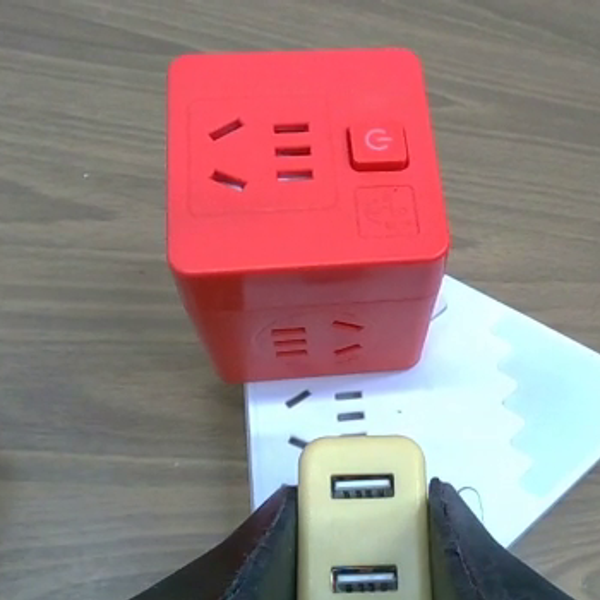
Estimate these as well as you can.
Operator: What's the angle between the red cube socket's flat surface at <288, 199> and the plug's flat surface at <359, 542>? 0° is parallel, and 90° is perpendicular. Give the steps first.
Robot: Normal (right, down, forward): x=0.02, y=-0.45, z=-0.89
Other normal: x=-0.05, y=-0.50, z=-0.87
Result: 5 deg.
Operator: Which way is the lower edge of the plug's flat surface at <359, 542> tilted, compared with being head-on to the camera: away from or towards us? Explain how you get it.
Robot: Normal (right, down, forward): x=-0.05, y=-0.50, z=-0.87
Result: Towards.
